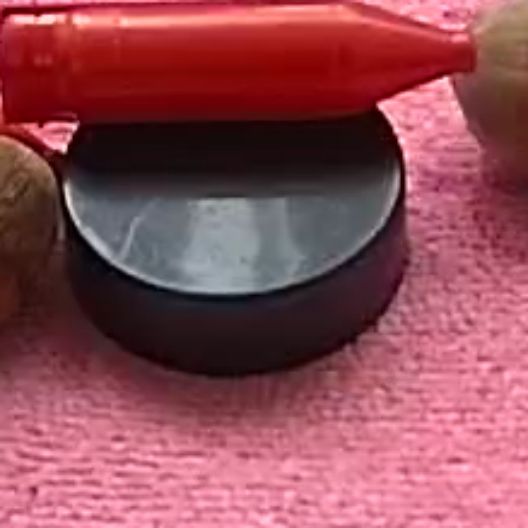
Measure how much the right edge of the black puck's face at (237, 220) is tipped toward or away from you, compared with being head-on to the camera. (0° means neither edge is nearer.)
0 deg

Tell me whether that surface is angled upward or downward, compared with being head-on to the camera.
Upward

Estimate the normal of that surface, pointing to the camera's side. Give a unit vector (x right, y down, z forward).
[0.01, -0.62, -0.78]

